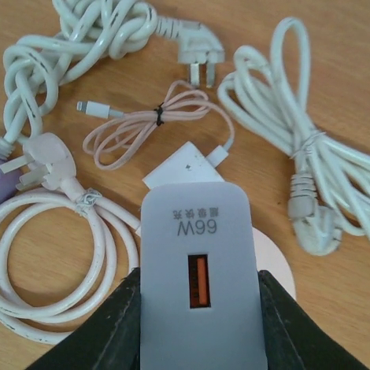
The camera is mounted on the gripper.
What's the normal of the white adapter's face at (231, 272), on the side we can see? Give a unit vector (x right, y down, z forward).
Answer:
[-0.05, -0.26, -0.96]
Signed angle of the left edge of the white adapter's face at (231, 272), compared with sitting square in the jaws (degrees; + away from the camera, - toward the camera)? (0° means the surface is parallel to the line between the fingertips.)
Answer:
-1
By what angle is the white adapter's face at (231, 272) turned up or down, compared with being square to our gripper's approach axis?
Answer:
Up by 42°
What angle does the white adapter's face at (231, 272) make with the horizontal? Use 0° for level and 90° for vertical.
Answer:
10°
